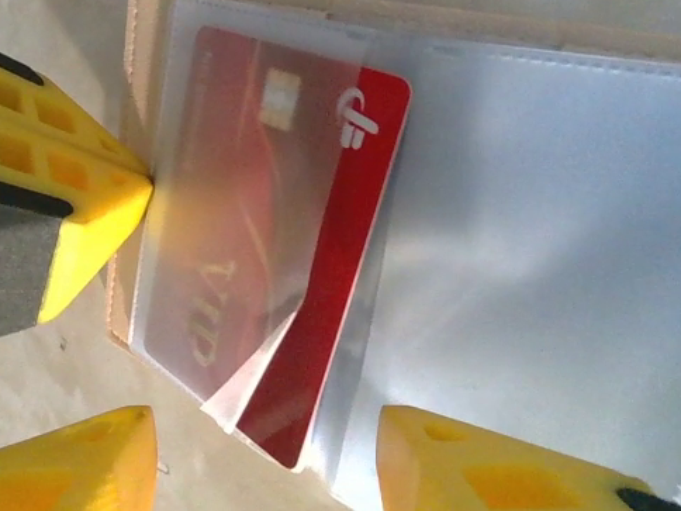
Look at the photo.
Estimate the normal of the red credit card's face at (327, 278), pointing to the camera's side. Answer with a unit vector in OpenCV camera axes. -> [-0.49, 0.16, -0.86]
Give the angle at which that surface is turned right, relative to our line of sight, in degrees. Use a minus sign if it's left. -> -31
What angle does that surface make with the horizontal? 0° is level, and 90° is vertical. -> 1 degree.
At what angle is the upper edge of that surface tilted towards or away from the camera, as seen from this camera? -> 13 degrees towards.
